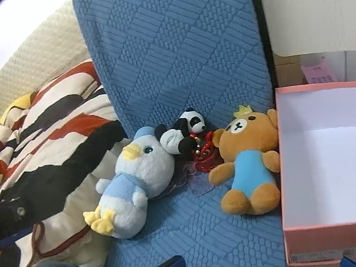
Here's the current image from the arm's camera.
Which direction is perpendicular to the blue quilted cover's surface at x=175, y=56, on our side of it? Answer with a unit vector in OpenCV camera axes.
[-0.31, 0.50, -0.81]

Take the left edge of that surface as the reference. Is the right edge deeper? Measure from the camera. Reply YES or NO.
NO

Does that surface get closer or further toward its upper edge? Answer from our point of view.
Closer.

